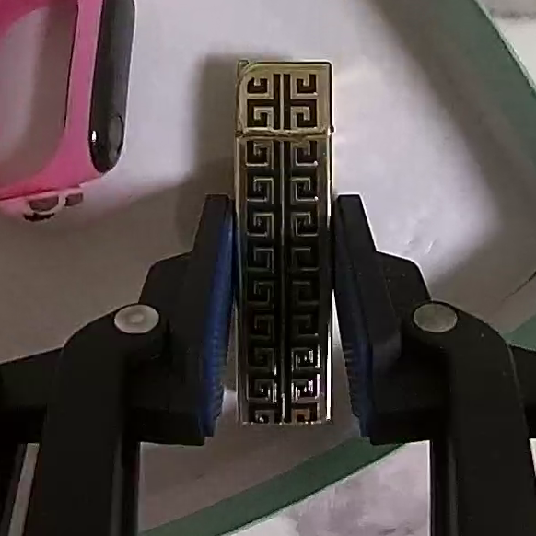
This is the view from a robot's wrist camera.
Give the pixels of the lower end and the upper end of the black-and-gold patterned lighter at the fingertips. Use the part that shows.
[286, 426] and [280, 60]
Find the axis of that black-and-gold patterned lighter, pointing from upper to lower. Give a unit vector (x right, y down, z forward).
(0.02, 0.97, 0.23)
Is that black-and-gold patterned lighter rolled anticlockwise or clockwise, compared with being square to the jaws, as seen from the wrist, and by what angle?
1° anticlockwise
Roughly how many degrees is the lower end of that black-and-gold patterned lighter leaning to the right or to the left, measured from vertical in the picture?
1° right
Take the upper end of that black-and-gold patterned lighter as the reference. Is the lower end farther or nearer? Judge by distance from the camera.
farther
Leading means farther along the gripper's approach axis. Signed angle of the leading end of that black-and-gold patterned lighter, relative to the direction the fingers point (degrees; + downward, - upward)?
-68
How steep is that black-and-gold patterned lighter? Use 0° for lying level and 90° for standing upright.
4°
